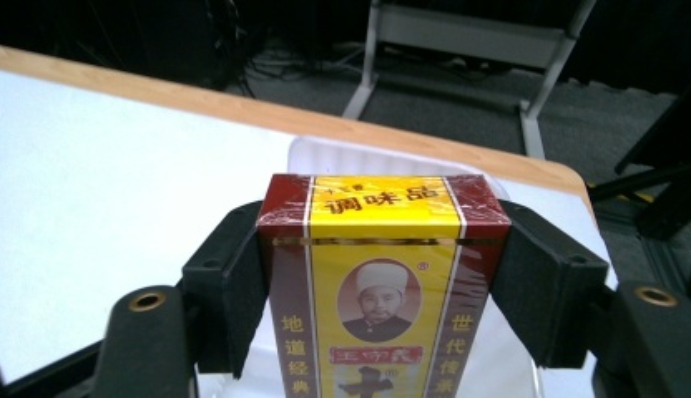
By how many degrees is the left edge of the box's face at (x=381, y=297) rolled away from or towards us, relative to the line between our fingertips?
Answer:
towards by 1°
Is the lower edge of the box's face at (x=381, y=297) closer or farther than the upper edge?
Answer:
farther
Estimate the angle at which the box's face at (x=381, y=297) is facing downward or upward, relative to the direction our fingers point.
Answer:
down by 9°
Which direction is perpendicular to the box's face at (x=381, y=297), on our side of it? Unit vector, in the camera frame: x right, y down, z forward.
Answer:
(0.01, 0.46, -0.89)
